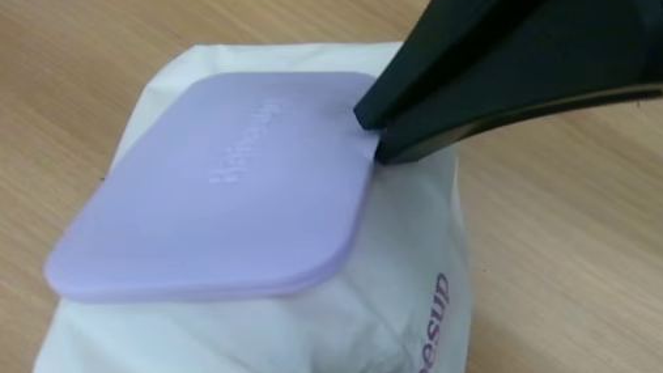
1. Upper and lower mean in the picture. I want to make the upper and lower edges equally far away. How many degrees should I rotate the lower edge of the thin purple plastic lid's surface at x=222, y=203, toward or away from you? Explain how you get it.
Normal (right, down, forward): x=-0.19, y=-0.81, z=-0.56
Result: Turn it 55 deg away from me.
